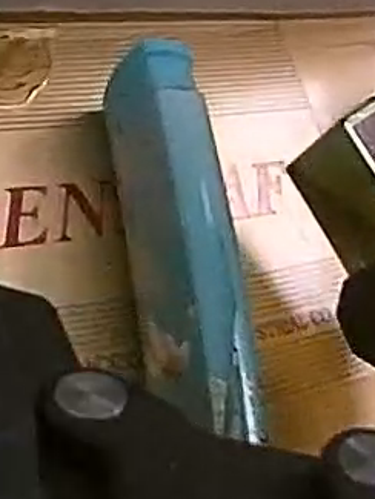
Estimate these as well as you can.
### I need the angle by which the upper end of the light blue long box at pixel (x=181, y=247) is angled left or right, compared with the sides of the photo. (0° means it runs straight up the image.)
12 degrees left

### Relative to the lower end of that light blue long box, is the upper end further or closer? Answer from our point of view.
further

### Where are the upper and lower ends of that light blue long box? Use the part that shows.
(x=133, y=43) and (x=218, y=452)

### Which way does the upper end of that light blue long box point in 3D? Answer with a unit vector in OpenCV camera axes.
[-0.22, -0.91, 0.35]

